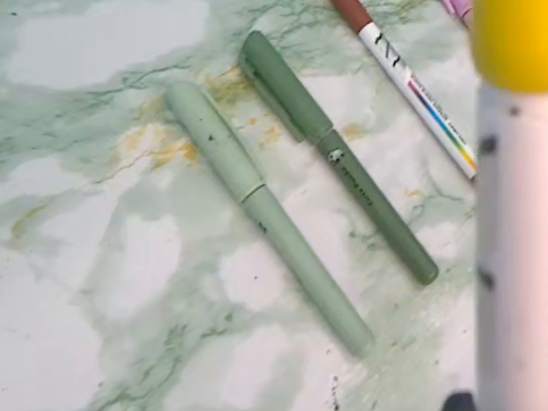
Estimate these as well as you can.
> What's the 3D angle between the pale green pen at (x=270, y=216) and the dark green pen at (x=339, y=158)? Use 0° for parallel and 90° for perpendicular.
2°
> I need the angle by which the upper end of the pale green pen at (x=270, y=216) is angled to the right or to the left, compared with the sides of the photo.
36° left
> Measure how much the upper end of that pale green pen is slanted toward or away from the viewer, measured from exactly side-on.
7° away
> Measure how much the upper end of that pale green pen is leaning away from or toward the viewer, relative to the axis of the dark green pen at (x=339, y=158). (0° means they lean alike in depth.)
0°
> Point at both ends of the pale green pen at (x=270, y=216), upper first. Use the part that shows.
(x=174, y=81) and (x=367, y=351)
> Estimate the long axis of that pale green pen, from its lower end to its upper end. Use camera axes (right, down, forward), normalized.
x=-0.61, y=-0.79, z=0.13
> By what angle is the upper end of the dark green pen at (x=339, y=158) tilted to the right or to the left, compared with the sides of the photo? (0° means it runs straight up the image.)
38° left
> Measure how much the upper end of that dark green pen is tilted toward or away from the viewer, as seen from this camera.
7° away
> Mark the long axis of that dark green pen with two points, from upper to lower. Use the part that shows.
(x=243, y=37) and (x=435, y=279)
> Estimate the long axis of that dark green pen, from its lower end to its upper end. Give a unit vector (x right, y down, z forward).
x=-0.63, y=-0.76, z=0.12
